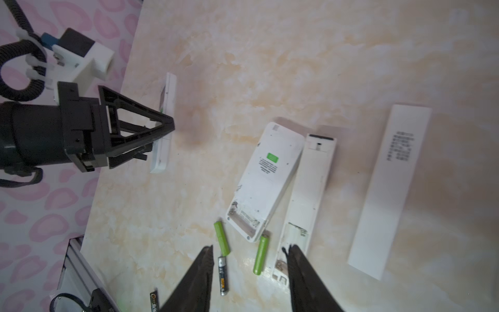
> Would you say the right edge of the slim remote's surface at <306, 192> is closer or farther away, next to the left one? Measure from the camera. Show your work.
Normal (right, down, forward): [-0.50, -0.16, -0.85]
Result: Closer.
